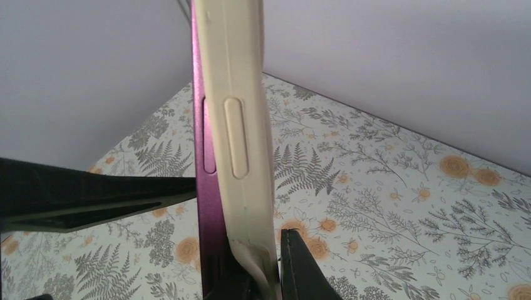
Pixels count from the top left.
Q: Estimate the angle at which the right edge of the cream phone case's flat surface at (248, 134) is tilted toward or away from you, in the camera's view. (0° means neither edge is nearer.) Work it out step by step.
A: Normal (right, down, forward): x=0.19, y=0.29, z=-0.94
Result: 8 degrees away
